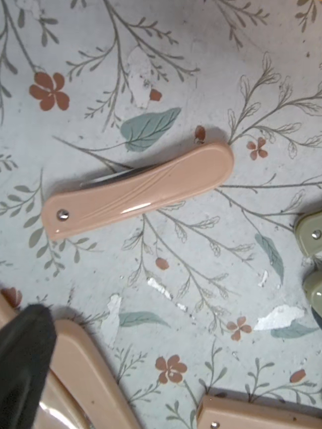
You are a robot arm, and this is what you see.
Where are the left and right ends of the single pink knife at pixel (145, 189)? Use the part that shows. (44, 227) and (234, 156)
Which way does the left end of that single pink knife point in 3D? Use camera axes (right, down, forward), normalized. x=-0.94, y=0.32, z=0.14
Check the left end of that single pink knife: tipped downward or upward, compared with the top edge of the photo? Downward.
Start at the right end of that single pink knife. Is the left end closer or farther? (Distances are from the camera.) Farther.
